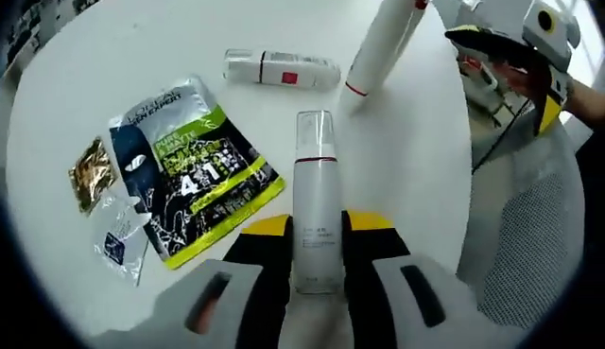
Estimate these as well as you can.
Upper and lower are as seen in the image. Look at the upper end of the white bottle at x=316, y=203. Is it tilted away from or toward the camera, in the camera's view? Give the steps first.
Ends: upper x=314, y=111; lower x=317, y=293
Axis, lower to upper (right, down, forward): [0.01, -0.94, 0.33]
Result: away
